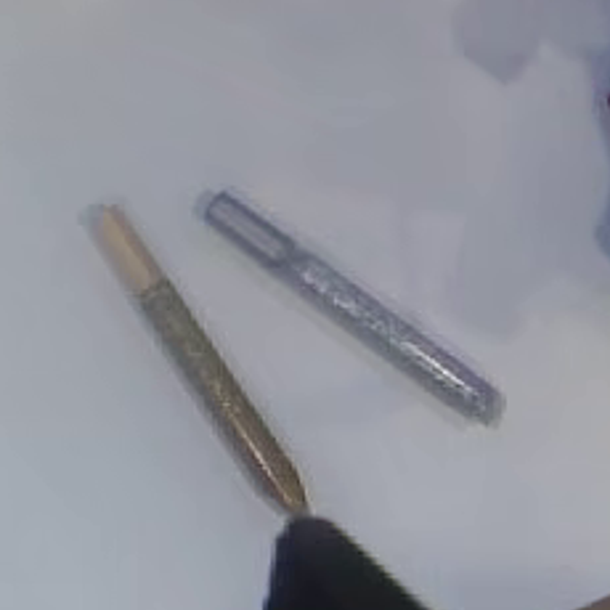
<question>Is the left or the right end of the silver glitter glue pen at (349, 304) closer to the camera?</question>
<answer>The left end.</answer>
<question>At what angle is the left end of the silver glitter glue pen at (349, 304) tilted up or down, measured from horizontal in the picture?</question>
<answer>36 degrees up.</answer>
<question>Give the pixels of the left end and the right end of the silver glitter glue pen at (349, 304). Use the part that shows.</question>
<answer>(208, 201) and (500, 415)</answer>
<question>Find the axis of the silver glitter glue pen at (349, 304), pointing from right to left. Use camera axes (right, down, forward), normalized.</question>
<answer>x=-0.79, y=-0.60, z=-0.16</answer>
